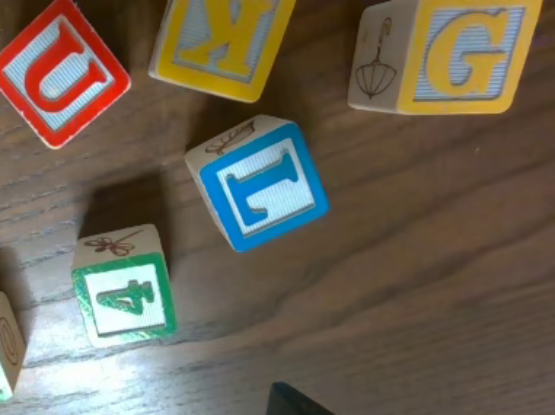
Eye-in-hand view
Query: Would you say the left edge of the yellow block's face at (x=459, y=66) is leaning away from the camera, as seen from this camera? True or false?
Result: False.
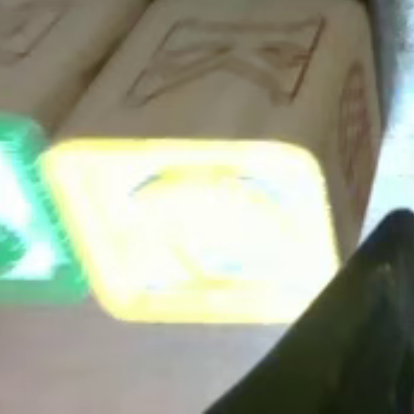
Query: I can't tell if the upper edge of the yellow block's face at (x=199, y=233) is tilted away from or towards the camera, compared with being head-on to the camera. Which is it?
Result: Towards.
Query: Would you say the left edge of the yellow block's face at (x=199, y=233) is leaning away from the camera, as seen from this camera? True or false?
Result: True.
